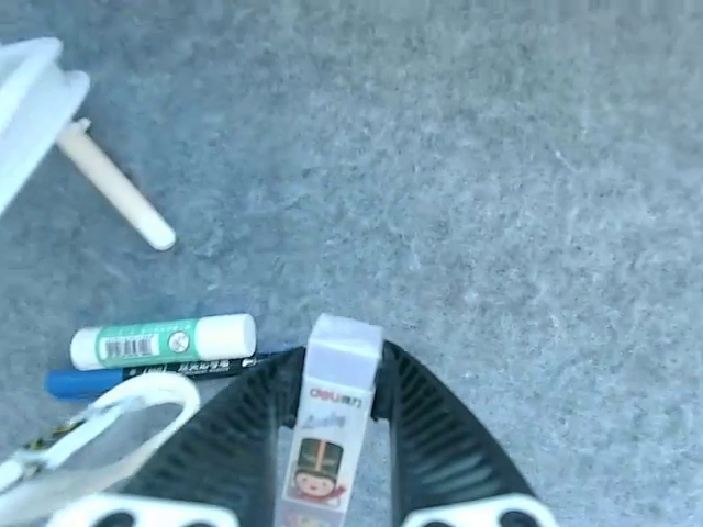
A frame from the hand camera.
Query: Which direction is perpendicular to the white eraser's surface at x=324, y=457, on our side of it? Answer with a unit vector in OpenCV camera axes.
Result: x=-0.10, y=0.25, z=-0.96
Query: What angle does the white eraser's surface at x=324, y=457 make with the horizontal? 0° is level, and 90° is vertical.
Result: 6 degrees
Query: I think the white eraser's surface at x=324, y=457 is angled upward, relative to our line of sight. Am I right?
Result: no
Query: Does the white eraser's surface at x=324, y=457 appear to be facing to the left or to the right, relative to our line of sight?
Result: left
